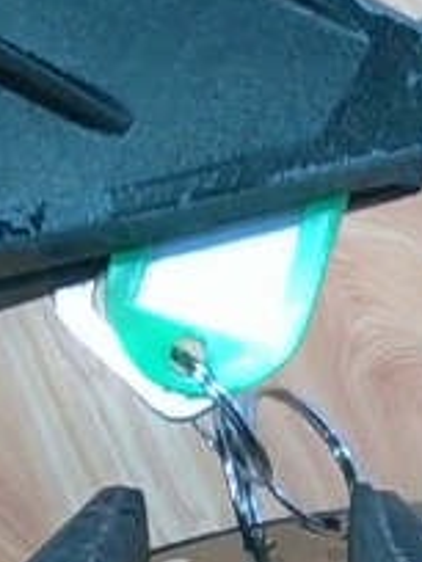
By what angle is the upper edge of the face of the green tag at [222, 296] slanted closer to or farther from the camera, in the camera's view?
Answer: Farther by 4°
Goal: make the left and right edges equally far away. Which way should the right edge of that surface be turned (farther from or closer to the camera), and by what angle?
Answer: Turn it farther from the camera by 2°
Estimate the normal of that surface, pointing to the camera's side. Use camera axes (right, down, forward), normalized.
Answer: [-0.05, -0.09, -0.99]
